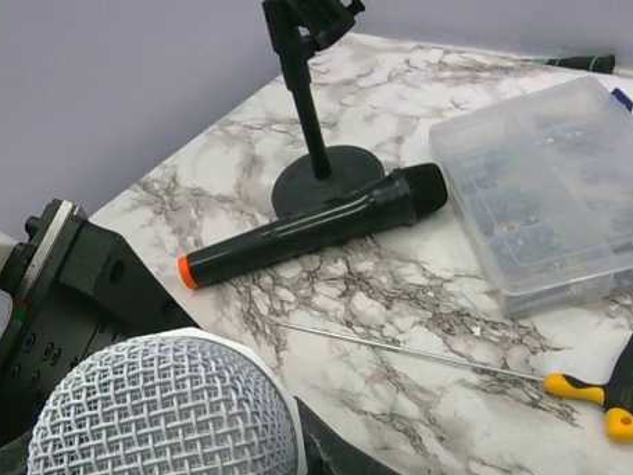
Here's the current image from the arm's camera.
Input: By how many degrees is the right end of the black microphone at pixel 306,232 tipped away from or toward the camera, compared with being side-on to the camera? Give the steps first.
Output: Ends: right 445,186; left 180,275
Axis, left to right (right, down, forward): x=0.95, y=-0.30, z=-0.07
Result: Toward by 5°
